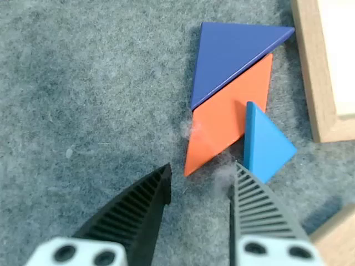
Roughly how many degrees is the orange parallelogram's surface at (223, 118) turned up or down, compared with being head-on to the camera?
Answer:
up by 7 degrees
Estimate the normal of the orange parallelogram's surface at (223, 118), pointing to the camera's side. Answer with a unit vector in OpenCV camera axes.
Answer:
[-0.15, -0.06, -0.99]
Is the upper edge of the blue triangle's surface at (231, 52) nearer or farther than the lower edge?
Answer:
farther
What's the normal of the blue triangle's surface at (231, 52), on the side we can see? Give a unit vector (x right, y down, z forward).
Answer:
[-0.19, -0.10, -0.98]
